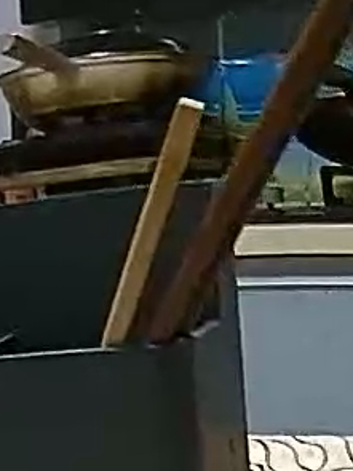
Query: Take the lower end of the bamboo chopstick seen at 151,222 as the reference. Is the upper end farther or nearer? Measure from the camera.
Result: nearer
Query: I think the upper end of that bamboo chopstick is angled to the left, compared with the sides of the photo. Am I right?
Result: no
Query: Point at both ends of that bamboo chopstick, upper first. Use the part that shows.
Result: 194,99 and 112,347
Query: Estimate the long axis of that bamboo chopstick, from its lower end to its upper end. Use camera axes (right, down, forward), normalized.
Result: x=0.27, y=-0.84, z=-0.47
